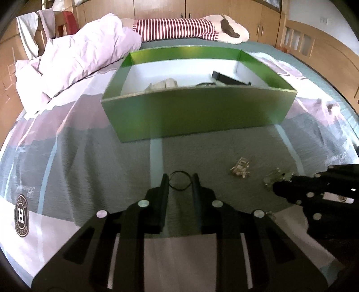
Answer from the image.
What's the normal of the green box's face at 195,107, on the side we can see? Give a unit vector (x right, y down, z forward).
x=0.15, y=0.80, z=-0.58
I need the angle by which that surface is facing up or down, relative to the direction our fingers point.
37 degrees down.
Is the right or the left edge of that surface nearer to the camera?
The left edge.
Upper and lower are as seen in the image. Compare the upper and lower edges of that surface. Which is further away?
The lower edge.
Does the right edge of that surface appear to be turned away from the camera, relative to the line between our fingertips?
Yes.
